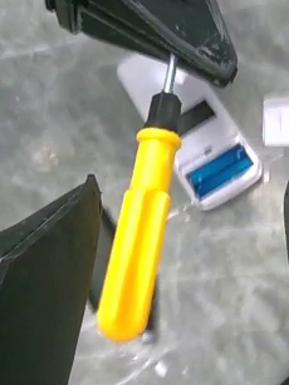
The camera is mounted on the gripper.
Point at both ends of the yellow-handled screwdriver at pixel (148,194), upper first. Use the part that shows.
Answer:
(175,56) and (119,342)
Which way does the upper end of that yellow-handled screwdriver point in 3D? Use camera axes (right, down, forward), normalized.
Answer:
[0.18, -0.96, 0.23]
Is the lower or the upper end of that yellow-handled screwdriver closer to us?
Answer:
Lower
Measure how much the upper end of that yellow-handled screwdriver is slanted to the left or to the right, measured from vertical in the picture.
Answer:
Right by 11 deg
